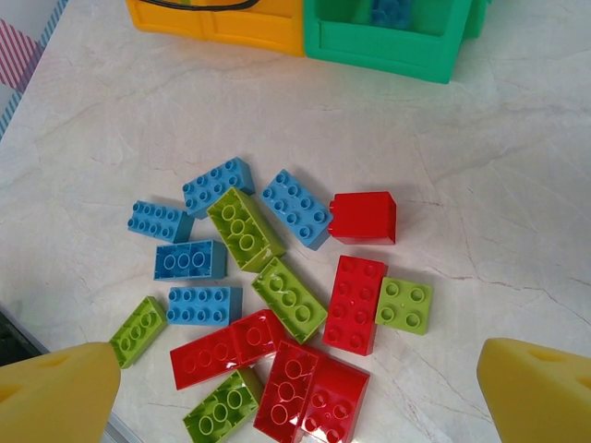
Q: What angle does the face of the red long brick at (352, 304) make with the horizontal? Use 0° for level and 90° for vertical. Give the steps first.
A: Normal (right, down, forward): [-0.40, -0.24, -0.89]
Up: [-0.41, -0.23, -0.88]
Result: 1°
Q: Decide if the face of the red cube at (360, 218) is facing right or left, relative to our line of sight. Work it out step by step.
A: Normal (right, down, forward): [-0.42, -0.23, -0.88]
Result: Left
